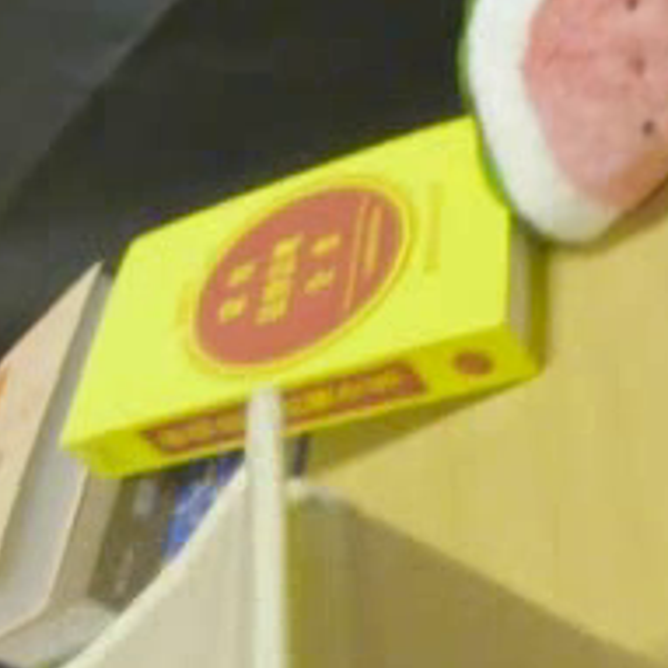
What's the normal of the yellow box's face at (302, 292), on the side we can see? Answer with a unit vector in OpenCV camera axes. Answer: (-0.52, -0.55, -0.65)
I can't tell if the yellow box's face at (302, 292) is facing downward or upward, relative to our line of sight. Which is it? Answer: Up
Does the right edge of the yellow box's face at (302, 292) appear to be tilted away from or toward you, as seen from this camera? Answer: Toward
